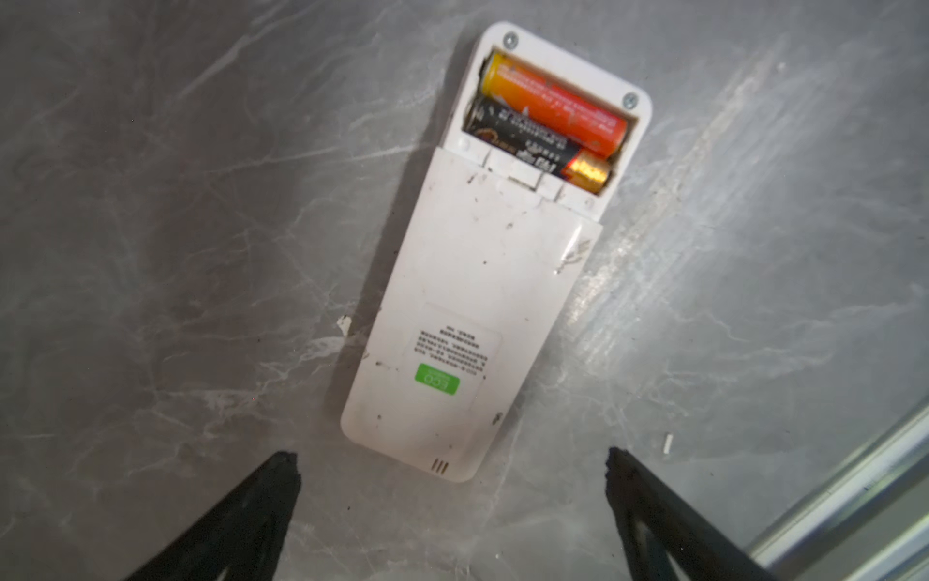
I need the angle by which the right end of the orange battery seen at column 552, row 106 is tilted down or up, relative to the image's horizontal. 29 degrees down
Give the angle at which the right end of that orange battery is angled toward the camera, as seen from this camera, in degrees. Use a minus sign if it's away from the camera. -4
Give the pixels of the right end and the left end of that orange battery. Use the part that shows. column 620, row 144 and column 484, row 69
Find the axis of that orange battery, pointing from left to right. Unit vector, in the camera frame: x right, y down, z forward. x=0.90, y=0.44, z=0.07
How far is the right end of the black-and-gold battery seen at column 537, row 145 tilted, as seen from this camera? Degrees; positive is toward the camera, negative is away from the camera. -7
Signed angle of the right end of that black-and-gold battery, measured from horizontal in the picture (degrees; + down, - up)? 27
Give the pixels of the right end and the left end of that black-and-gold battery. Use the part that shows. column 606, row 180 and column 470, row 110
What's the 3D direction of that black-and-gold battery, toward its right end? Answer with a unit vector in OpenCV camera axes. x=0.91, y=0.41, z=0.09
